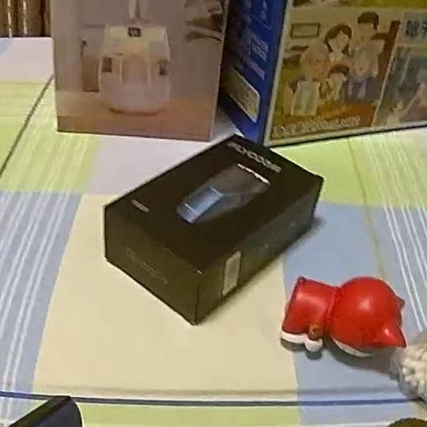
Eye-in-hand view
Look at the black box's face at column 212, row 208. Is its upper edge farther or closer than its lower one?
farther
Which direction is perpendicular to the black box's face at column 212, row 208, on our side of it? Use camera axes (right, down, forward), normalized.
[0.10, -0.75, -0.66]
